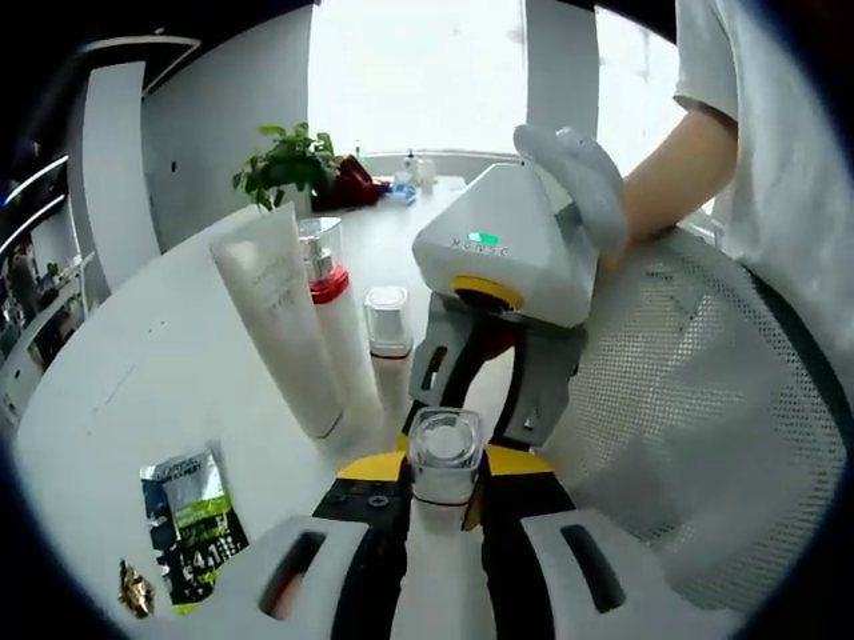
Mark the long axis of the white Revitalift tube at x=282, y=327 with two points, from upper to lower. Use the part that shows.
x=250, y=214 and x=331, y=434
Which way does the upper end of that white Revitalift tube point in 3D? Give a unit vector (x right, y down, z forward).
[-0.05, -0.83, -0.55]
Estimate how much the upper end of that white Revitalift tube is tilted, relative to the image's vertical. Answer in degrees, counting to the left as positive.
20
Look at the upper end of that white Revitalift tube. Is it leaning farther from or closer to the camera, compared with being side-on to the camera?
Closer
